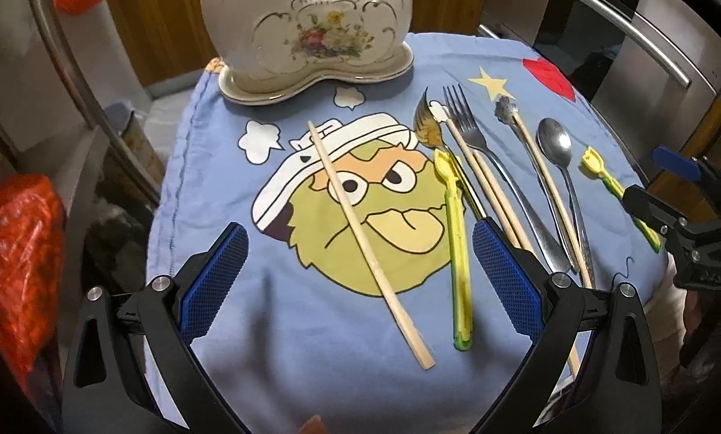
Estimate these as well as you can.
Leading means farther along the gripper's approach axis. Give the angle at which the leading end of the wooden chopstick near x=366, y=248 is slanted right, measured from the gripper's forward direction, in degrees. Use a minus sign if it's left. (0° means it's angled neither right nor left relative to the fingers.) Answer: -27
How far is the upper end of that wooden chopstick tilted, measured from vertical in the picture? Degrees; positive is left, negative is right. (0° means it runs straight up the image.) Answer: 26
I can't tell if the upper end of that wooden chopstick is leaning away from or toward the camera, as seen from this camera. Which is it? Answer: Away from the camera.
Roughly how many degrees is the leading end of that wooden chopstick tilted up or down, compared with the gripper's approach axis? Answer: Up by 32°.
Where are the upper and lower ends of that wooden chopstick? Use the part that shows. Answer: x=308, y=121 and x=429, y=368
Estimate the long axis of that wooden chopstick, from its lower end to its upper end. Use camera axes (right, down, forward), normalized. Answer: [-0.39, -0.81, 0.43]
